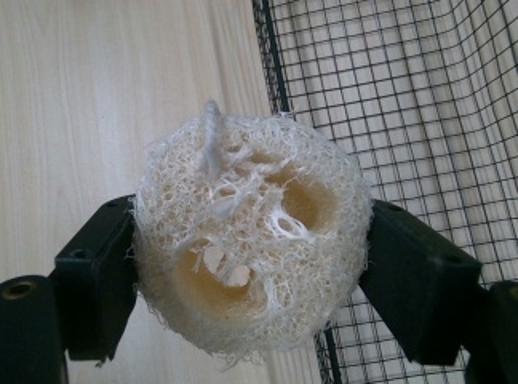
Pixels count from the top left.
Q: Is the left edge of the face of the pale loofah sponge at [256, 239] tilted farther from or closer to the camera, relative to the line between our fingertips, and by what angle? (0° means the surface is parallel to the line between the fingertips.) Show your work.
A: Normal (right, down, forward): [0.07, 0.07, -1.00]
Line between the fingertips: [0.99, 0.01, 0.14]
Result: 4° farther
